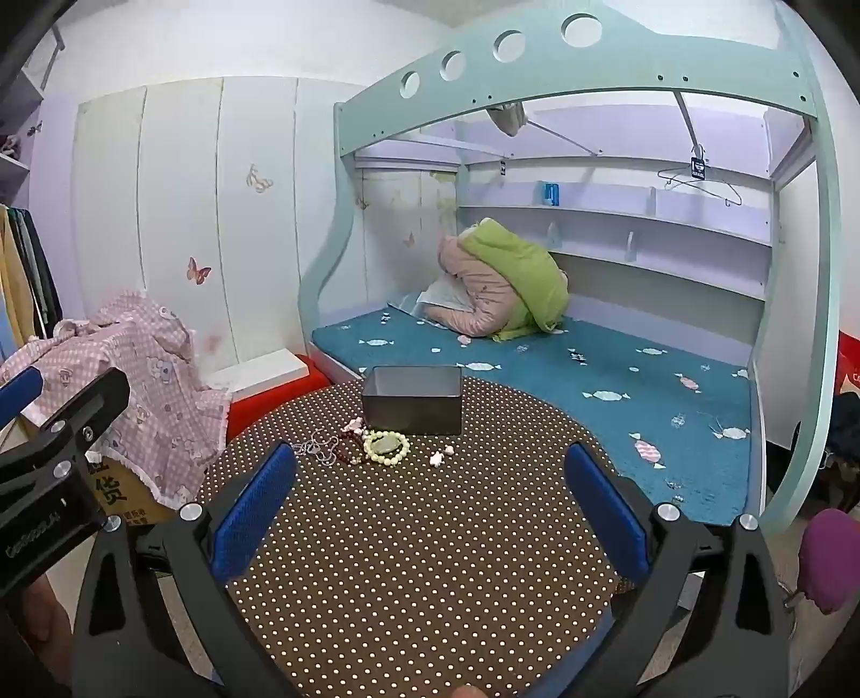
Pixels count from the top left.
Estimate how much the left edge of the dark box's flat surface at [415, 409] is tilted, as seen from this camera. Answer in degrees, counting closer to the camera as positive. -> -8
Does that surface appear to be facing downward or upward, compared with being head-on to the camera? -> Down.
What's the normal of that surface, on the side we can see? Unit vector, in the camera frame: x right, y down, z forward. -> (-0.08, 0.38, -0.92)
